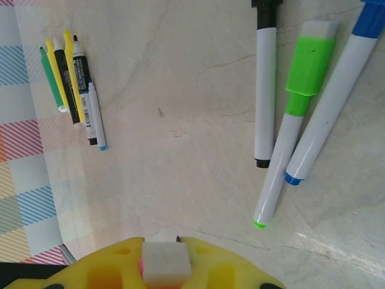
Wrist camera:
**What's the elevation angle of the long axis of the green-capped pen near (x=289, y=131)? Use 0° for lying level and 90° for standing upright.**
2 degrees

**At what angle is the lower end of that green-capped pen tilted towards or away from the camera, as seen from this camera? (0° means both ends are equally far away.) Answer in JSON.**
{"direction": "away", "degrees": 24}

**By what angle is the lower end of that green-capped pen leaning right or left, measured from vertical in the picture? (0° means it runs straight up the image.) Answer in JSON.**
{"direction": "left", "degrees": 17}

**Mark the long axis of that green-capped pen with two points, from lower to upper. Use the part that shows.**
(x=258, y=228) and (x=323, y=21)

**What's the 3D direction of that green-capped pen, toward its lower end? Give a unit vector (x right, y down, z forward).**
(-0.11, 0.88, 0.47)

